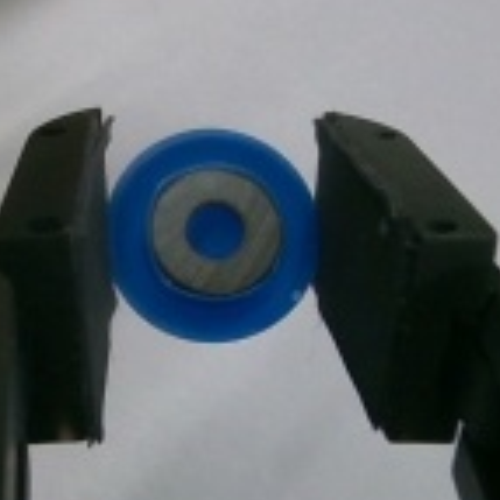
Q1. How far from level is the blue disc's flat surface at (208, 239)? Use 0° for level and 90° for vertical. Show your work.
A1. Normal (right, down, forward): (0.13, 0.05, -0.99)
Up: (0.21, -0.40, -0.89)
Result: 27 deg

